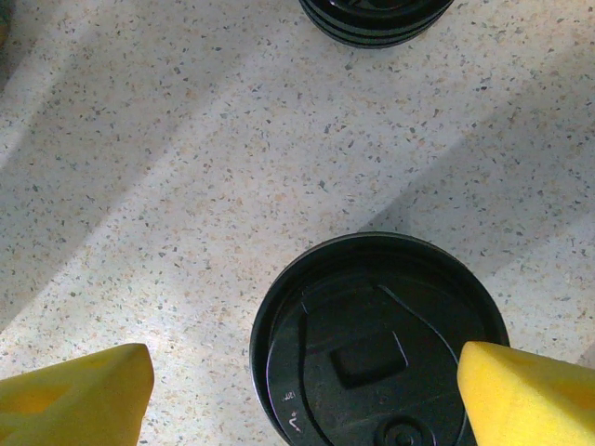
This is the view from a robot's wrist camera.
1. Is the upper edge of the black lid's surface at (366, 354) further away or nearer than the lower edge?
Nearer.
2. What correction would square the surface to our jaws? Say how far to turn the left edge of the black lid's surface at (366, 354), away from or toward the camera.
Turn it 6 degrees toward the camera.
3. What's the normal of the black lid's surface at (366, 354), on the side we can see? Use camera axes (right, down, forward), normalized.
x=-0.13, y=0.08, z=-0.99
